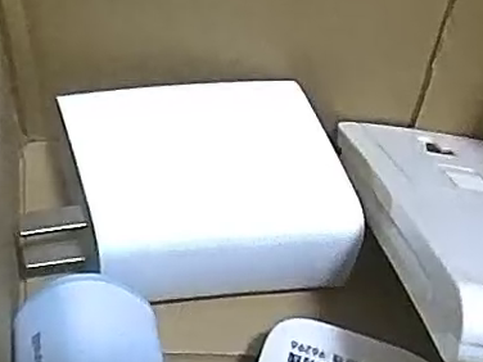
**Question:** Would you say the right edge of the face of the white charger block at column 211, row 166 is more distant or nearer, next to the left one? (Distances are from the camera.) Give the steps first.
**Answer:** Normal (right, down, forward): x=0.15, y=-0.65, z=-0.74
Result: more distant

